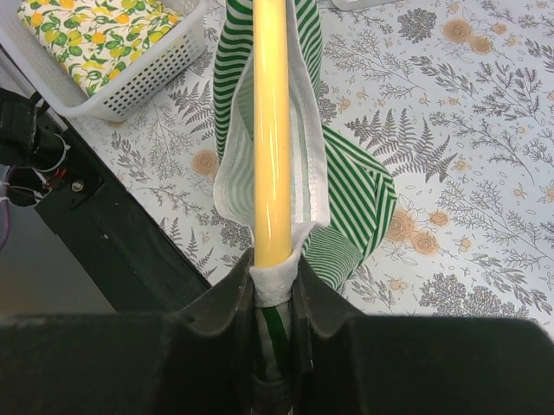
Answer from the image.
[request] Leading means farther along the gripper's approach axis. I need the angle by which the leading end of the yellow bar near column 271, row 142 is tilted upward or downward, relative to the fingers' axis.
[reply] 33° up
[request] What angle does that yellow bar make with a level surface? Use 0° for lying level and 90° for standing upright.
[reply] 6°
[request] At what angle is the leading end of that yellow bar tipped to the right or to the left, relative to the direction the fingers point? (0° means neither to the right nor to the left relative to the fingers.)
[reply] 1° left
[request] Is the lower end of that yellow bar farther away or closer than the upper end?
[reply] closer
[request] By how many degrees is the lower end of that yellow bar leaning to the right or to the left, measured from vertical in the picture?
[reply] 1° right
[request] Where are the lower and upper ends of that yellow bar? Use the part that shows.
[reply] column 273, row 266 and column 270, row 0
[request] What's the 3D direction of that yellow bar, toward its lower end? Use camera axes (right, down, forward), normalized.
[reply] [0.02, 0.99, -0.13]
